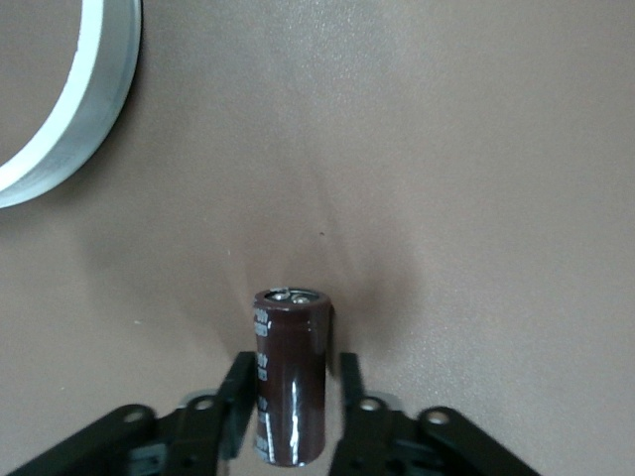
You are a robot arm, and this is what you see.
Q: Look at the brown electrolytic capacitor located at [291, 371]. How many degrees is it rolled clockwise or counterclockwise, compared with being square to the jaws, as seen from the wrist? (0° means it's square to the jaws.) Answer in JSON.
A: {"direction": "clockwise", "degrees": 2}
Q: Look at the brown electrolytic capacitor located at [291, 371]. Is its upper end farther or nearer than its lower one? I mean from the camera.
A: Nearer.
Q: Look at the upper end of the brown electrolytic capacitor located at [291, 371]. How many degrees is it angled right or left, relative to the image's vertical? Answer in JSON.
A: {"direction": "none", "degrees": 0}
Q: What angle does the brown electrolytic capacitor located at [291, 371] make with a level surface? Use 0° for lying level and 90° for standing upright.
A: 0°.
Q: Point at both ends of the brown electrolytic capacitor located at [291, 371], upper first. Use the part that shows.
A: [291, 288] and [291, 465]
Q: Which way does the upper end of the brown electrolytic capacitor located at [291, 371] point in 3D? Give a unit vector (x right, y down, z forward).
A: x=0.01, y=-0.99, z=-0.10
